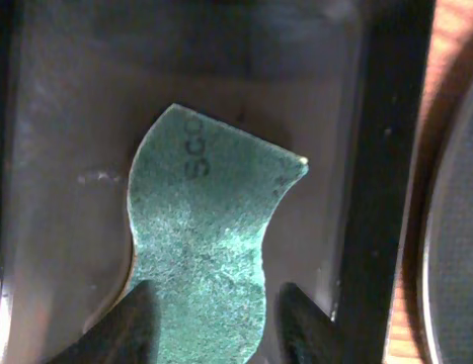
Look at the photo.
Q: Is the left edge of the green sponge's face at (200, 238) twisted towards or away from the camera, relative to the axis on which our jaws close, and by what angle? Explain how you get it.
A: Normal (right, down, forward): (0.09, 0.05, -0.99)
Line between the fingertips: (1.00, 0.01, 0.06)
Result: towards the camera by 2°
